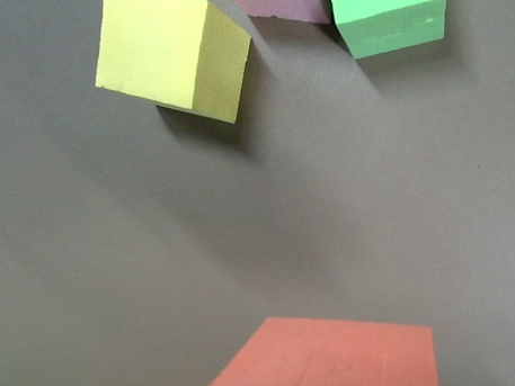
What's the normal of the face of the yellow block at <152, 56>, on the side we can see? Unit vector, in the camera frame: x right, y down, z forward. (-0.37, 0.01, -0.93)
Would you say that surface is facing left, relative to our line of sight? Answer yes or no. Yes
